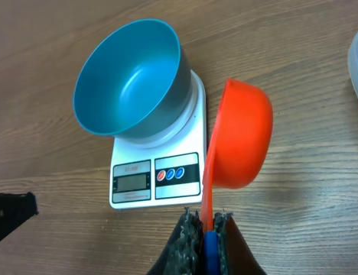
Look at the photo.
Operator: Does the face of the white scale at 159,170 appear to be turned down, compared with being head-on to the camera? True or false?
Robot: false
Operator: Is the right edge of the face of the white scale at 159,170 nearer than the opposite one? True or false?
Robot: true
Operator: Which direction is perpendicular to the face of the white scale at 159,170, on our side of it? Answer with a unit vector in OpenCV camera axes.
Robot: (-0.49, -0.25, -0.84)
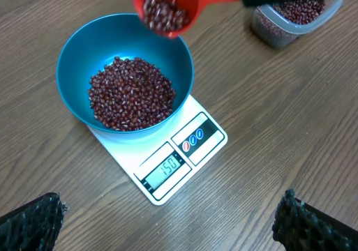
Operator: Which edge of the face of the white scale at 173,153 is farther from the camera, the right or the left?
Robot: the right edge
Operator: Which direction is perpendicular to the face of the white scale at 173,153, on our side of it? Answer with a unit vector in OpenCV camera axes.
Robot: (0.18, -0.23, -0.96)
